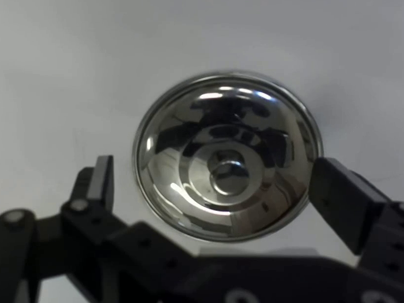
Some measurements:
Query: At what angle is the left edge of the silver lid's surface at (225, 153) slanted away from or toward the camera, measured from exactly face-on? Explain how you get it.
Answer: Normal (right, down, forward): [0.01, 0.28, -0.96]
Result: 4° toward.
